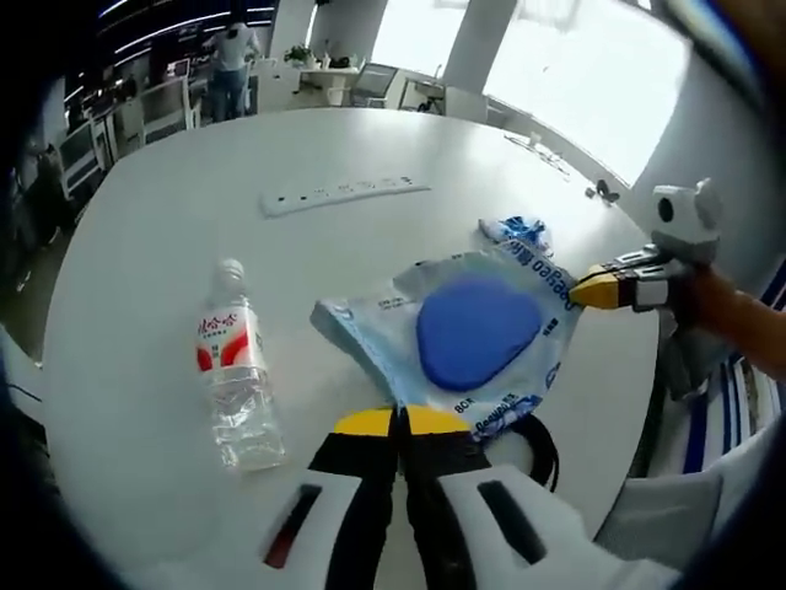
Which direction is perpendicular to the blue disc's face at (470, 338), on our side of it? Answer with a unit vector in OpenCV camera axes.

x=0.16, y=-0.60, z=-0.79

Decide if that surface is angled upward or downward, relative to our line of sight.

upward

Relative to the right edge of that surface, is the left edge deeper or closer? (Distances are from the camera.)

closer

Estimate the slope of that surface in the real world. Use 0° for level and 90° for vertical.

3 deg

